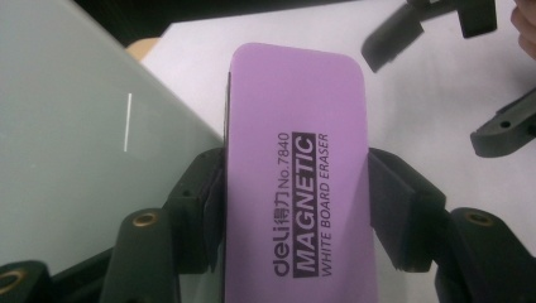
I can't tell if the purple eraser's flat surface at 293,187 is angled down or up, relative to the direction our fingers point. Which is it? Up.
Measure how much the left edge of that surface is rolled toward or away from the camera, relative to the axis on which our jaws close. 11 deg toward the camera.
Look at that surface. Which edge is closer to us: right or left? The left edge.
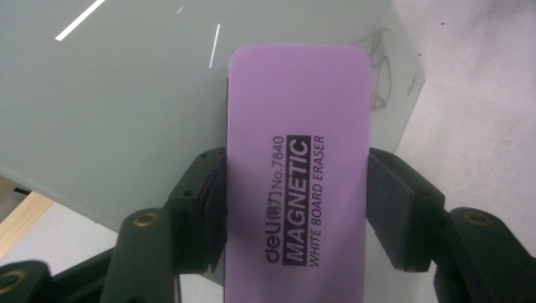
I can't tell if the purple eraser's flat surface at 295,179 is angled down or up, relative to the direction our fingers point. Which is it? Up.
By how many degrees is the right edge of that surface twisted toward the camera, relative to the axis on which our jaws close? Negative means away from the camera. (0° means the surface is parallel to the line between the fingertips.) 0
